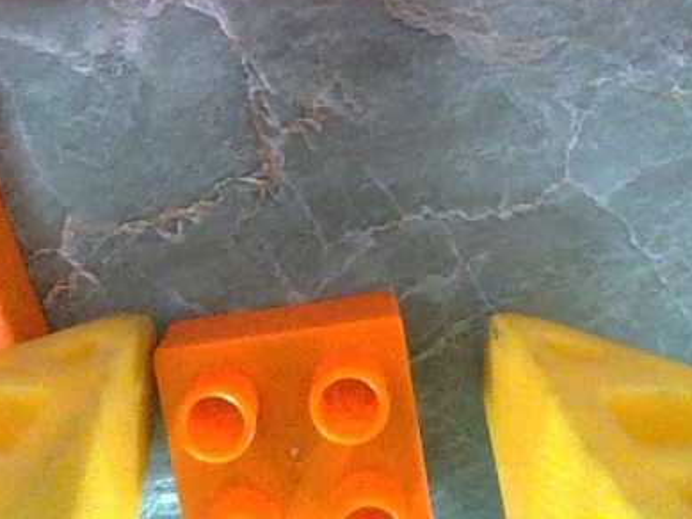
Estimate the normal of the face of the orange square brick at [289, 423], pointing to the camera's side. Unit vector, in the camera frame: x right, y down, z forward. [-0.01, 0.22, -0.97]
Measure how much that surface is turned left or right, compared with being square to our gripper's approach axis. 3 degrees left.
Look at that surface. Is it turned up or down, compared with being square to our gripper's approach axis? Up.
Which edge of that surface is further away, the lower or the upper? Lower.
